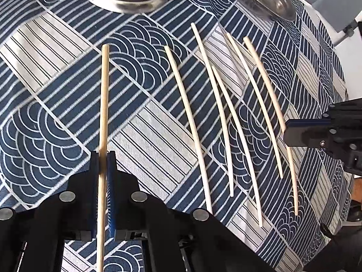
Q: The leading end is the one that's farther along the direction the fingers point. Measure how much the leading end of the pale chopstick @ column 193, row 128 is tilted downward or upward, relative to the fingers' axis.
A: Up by 60 deg
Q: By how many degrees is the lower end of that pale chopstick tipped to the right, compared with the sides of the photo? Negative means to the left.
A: 15
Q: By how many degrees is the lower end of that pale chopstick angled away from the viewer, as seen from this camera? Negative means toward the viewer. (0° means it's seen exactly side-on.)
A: -3
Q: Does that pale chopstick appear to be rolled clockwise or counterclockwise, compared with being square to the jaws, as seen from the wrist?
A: CCW
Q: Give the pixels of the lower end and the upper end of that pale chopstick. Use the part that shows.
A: column 210, row 213 and column 165, row 45
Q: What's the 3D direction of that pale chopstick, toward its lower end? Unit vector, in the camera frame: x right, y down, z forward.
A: [0.26, 0.97, -0.02]
